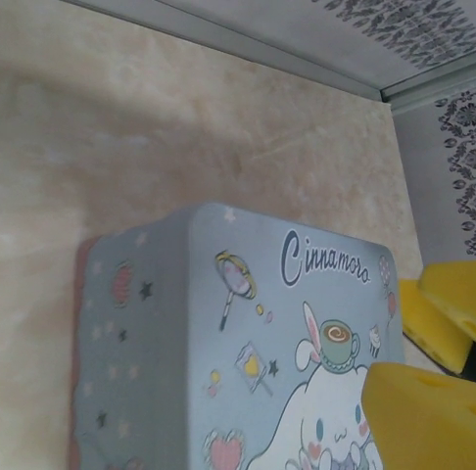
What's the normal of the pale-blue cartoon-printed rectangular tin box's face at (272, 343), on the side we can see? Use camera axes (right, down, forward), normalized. x=0.77, y=-0.14, z=-0.63
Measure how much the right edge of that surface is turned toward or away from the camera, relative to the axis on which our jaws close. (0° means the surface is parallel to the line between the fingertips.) away by 40 degrees
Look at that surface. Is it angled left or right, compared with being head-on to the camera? right
